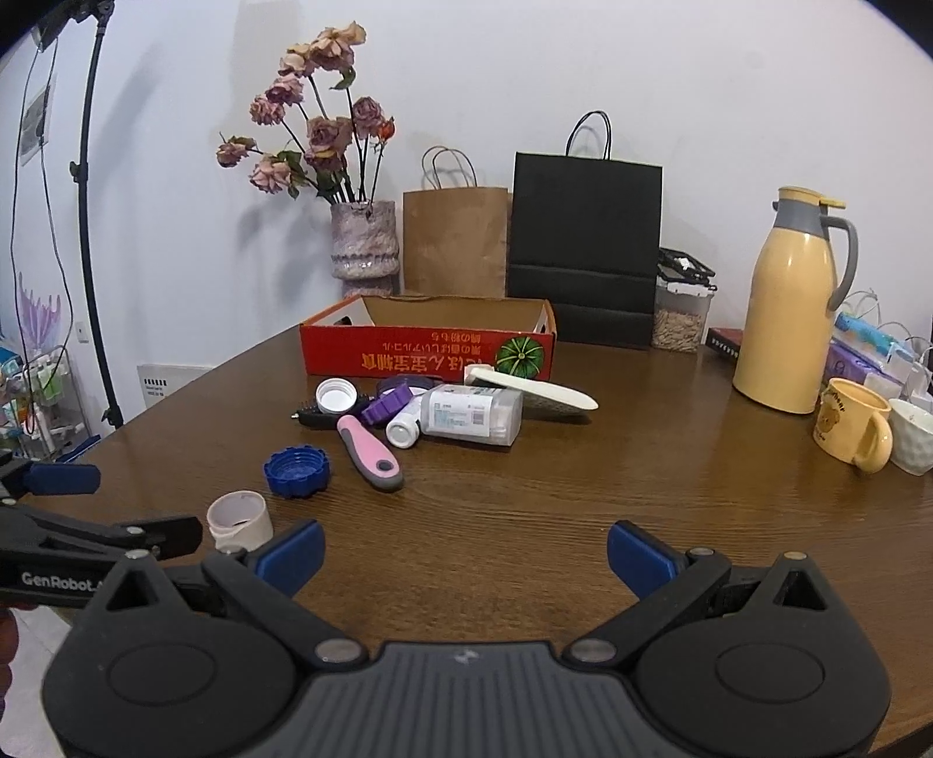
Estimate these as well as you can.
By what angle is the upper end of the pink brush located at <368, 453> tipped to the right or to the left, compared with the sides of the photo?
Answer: 37° left
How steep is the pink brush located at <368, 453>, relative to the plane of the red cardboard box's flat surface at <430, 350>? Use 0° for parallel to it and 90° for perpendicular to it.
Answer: 49°
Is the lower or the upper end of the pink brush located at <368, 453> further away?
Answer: Upper
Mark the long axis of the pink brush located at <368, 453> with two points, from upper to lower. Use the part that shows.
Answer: <341, 416> and <396, 490>
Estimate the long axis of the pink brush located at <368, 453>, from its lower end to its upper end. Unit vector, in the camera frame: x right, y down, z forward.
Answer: [-0.55, -0.38, 0.75]
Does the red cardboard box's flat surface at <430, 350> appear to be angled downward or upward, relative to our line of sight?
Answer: Down
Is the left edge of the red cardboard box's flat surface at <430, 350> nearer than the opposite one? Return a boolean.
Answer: False
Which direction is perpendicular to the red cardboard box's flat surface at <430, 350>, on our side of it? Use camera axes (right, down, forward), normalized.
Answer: [-0.13, 0.40, -0.91]
